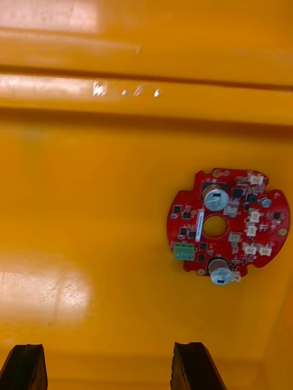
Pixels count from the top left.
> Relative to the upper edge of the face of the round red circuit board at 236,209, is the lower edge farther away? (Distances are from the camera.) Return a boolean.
True
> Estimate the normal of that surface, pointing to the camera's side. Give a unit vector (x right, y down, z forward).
(-0.06, 0.28, -0.96)
